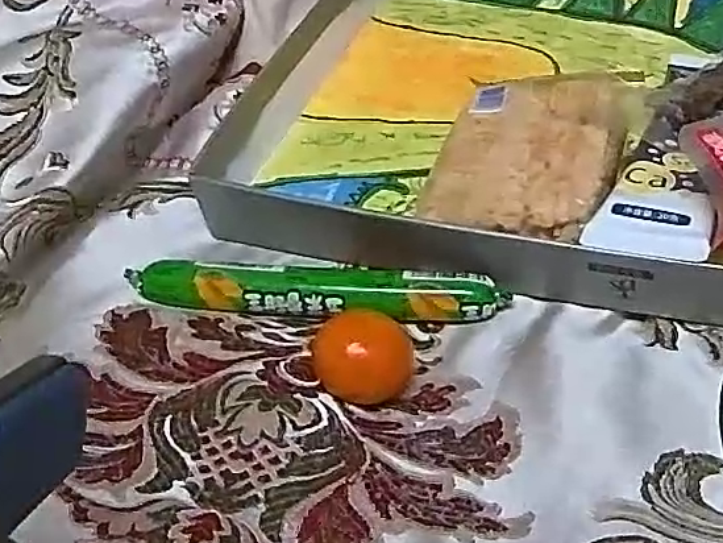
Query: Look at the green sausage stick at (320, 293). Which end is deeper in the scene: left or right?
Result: left
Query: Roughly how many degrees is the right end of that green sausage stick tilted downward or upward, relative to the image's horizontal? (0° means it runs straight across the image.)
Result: down by 3 degrees
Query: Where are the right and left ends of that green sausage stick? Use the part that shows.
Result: (511, 300) and (129, 282)
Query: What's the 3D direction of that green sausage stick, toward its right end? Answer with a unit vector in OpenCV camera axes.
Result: x=0.98, y=0.04, z=-0.17
